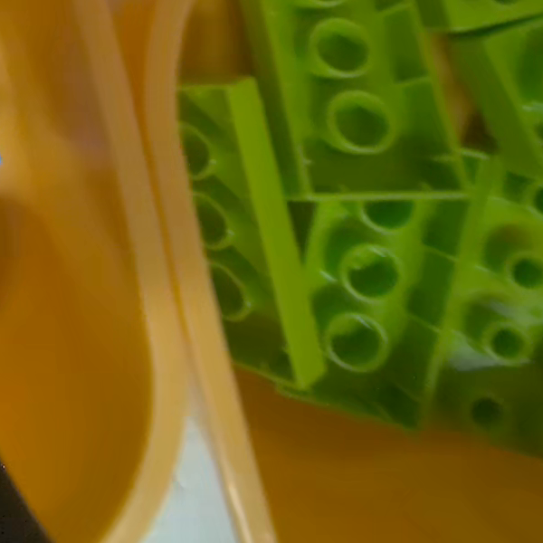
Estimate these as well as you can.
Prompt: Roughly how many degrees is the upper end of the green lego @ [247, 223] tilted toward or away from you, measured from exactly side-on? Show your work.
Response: Ends: upper [218, 81]; lower [280, 385]
Axis, lower to upper (right, down, forward): [-0.07, -0.91, -0.41]
Result: toward by 22°

